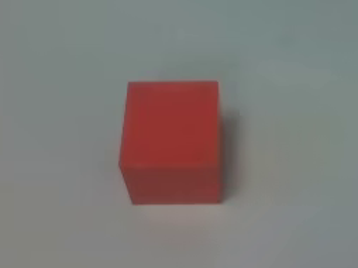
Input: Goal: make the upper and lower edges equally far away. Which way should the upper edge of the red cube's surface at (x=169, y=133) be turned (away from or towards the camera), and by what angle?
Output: Turn it towards the camera by 28 deg.
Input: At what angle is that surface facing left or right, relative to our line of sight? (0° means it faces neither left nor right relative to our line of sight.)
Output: Left by 7 deg.
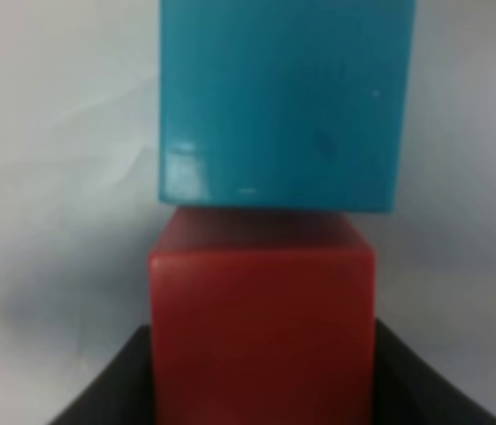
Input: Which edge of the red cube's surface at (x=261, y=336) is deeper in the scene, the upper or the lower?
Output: The lower edge.
